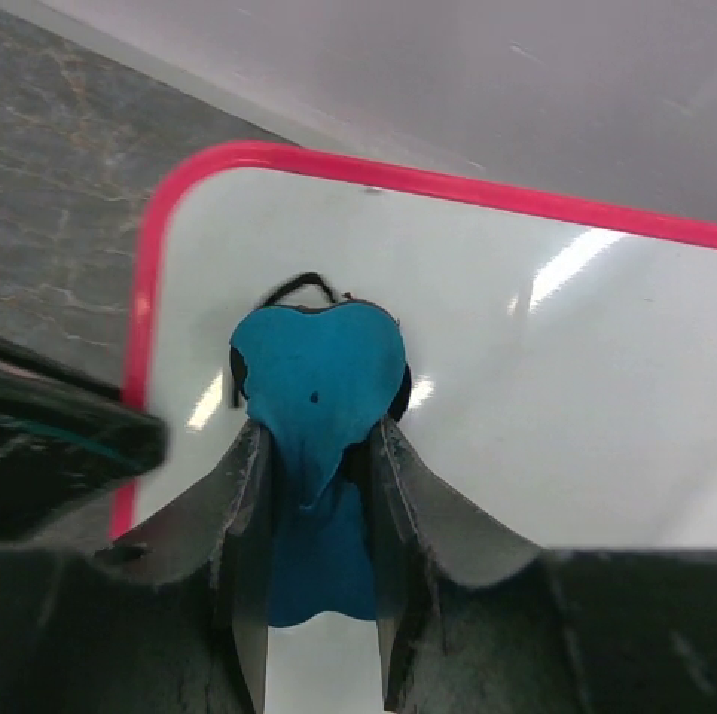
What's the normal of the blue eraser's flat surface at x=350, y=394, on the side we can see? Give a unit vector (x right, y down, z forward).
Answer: [0.01, -0.05, -1.00]
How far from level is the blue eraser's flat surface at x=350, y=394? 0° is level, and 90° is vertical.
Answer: 25 degrees
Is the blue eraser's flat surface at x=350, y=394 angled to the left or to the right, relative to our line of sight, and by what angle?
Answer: 0 degrees
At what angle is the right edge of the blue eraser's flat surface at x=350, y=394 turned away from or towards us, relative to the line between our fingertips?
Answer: 2 degrees towards
